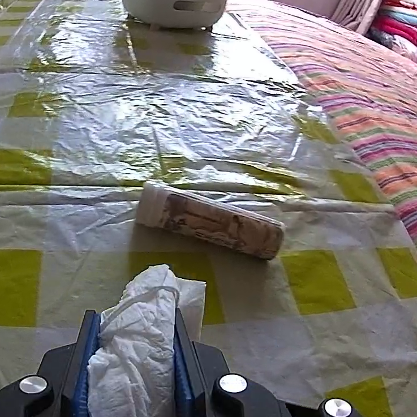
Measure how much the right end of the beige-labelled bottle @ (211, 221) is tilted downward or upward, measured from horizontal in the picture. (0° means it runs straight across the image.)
Down by 18 degrees
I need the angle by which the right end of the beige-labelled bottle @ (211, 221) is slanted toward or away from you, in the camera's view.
Away by 8 degrees
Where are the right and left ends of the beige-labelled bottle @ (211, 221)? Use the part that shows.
(281, 244) and (140, 198)
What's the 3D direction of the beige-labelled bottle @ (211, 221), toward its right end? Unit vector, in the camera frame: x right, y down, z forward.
(0.95, 0.30, 0.11)
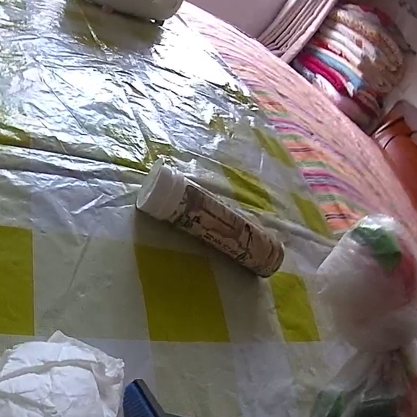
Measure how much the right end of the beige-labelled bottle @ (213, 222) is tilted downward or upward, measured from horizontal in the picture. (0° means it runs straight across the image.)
Down by 32 degrees
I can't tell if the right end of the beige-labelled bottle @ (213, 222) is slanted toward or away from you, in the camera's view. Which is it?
Away
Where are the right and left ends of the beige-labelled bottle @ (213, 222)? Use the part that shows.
(279, 266) and (143, 182)
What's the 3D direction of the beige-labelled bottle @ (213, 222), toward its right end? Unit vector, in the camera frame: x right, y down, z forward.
(0.80, 0.45, 0.40)
